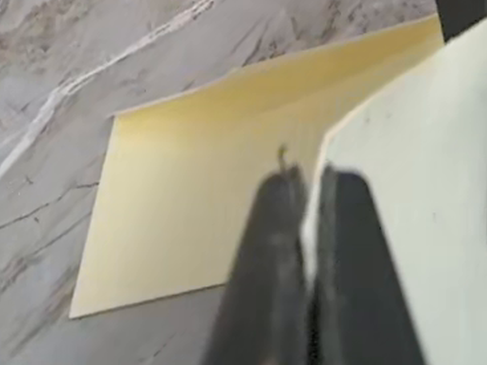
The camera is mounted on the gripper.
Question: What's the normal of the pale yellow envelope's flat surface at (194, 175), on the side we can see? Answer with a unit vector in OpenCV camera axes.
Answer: [-0.46, -0.48, -0.74]

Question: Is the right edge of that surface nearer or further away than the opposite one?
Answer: nearer

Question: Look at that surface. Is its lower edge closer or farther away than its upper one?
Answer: closer

